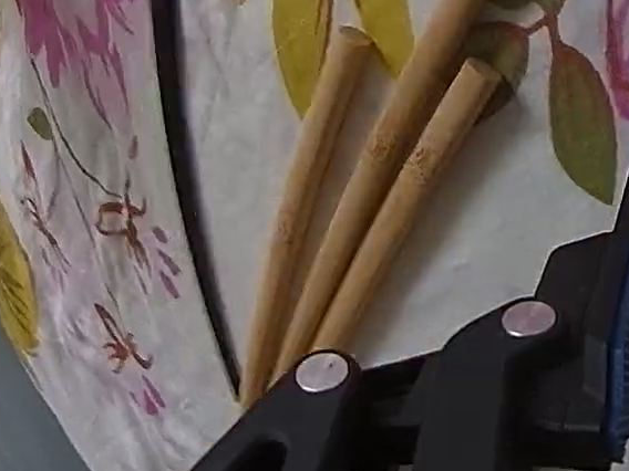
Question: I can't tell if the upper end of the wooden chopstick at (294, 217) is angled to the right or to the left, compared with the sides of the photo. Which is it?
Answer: Right.

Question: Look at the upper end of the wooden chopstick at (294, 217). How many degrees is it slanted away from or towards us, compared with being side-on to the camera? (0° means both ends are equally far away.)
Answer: 42° towards.

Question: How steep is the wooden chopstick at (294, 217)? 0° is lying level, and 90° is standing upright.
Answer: 2°.

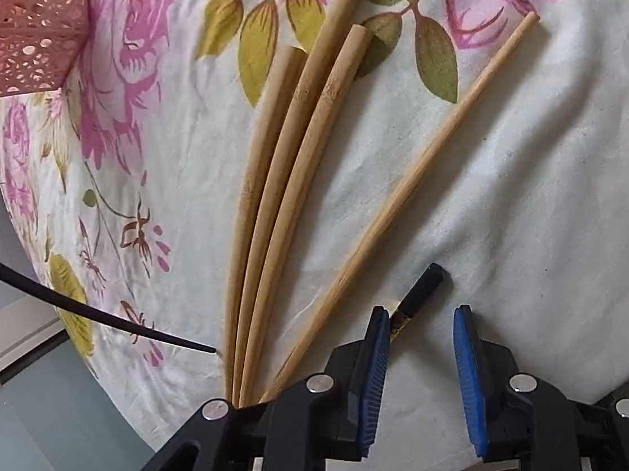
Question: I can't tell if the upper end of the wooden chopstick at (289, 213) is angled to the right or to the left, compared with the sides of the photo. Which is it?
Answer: Right.

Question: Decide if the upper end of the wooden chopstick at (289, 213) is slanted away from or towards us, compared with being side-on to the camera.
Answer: Towards.

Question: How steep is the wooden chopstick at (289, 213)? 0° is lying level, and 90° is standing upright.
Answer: 0°.

